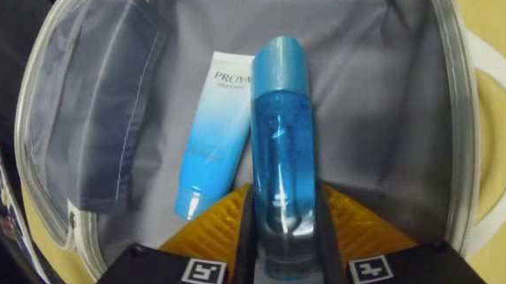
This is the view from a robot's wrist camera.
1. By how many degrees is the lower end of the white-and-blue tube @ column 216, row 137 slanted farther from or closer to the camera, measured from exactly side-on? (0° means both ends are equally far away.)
Closer by 5°.
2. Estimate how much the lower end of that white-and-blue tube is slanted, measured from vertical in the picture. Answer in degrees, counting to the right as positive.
-14
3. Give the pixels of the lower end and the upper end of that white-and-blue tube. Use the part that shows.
column 197, row 222 and column 240, row 52
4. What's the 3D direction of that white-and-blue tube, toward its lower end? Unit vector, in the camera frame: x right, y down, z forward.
x=-0.20, y=0.98, z=-0.10
